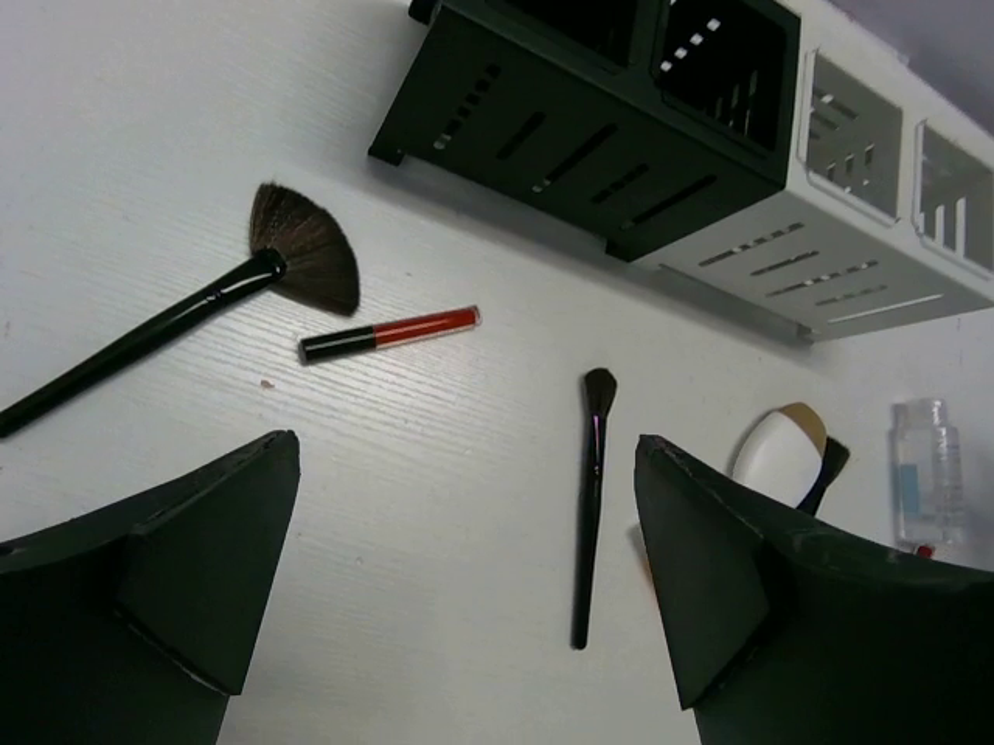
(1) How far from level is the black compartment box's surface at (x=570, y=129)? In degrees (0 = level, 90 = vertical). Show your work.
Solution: Normal (right, down, forward): [-0.20, 0.95, -0.23]
Up: [0.42, -0.13, -0.90]
Result: 90°
